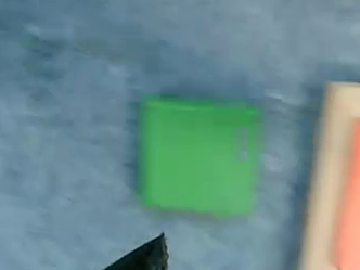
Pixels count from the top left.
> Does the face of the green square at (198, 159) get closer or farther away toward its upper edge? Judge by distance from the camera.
closer
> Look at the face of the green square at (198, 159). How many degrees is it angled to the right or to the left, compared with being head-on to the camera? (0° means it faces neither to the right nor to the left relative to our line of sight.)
to the right by 2 degrees
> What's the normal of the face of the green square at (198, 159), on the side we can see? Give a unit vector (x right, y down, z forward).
x=0.00, y=0.26, z=-0.96
